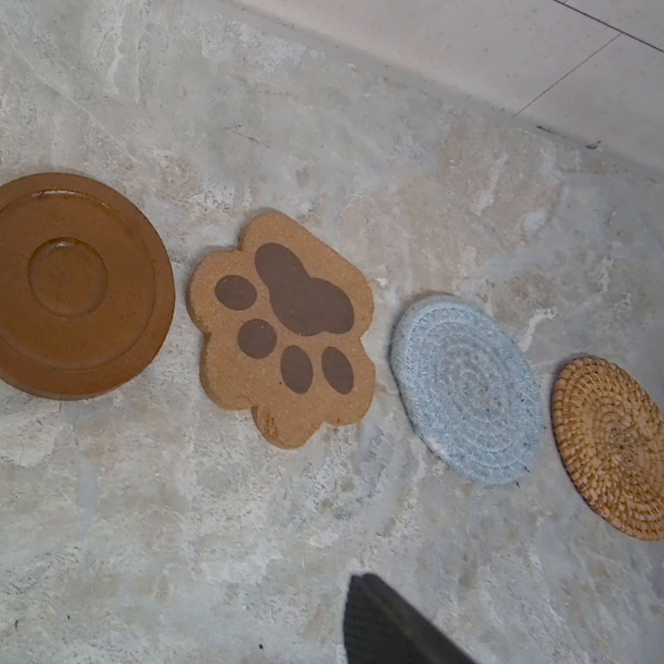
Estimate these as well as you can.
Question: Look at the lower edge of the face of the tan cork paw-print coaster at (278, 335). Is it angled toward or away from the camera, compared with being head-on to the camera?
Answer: Toward

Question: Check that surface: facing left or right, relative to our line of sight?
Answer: Right

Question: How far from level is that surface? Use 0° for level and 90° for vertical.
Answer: 1 deg

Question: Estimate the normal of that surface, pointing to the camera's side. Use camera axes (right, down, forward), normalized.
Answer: [0.59, -0.30, -0.75]

